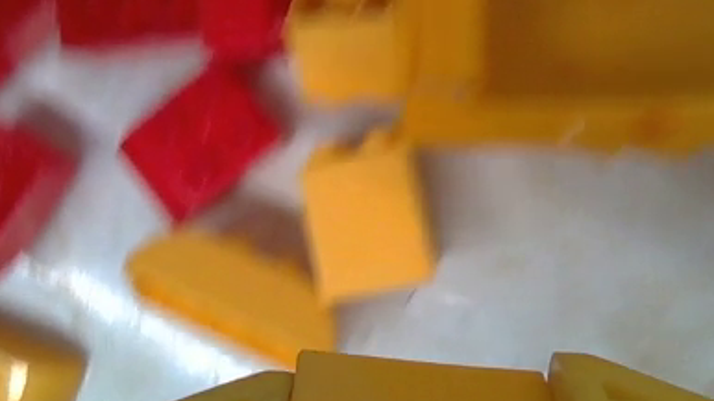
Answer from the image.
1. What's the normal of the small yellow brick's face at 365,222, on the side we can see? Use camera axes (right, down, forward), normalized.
(-0.15, 0.08, -0.99)
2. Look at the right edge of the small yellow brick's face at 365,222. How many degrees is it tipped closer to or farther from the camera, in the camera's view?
8 degrees closer.
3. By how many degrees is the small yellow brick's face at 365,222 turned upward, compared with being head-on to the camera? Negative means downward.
-7
